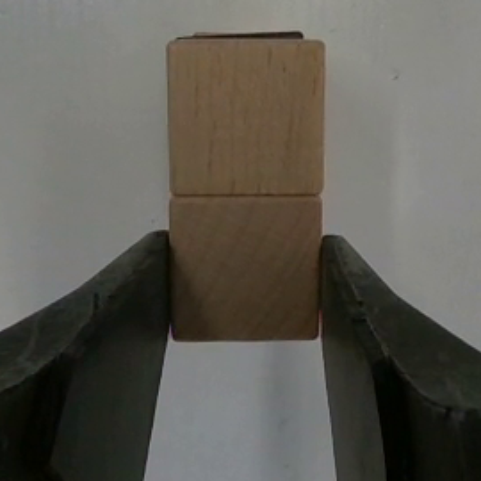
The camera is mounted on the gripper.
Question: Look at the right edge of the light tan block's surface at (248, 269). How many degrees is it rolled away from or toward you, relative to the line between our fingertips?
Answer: away from me by 2 degrees

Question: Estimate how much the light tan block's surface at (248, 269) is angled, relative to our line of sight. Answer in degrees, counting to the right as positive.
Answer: -1

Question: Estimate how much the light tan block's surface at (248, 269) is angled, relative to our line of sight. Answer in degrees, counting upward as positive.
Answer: -21

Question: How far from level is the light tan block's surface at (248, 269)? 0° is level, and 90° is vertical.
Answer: 2 degrees

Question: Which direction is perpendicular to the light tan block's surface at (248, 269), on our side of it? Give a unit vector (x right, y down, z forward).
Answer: x=-0.03, y=0.31, z=-0.95

